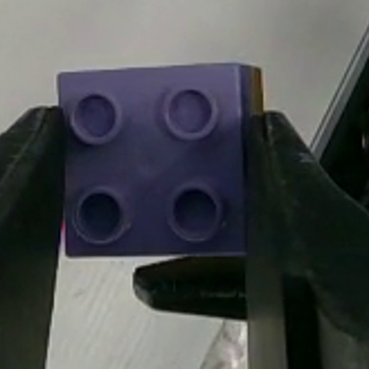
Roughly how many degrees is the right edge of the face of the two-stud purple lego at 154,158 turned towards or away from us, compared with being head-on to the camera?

towards us by 9 degrees

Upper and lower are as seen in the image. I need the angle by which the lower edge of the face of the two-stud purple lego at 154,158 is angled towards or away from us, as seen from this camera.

away from us by 5 degrees

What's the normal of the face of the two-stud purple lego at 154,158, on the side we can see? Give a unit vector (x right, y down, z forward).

x=-0.12, y=0.12, z=-0.99

